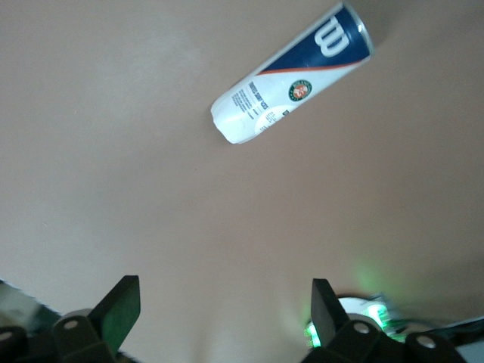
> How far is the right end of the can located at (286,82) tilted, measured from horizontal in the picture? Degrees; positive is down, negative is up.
-36
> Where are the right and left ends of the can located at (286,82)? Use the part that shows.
(364,26) and (219,130)
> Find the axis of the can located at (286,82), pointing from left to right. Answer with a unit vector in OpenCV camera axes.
x=0.79, y=-0.48, z=-0.38
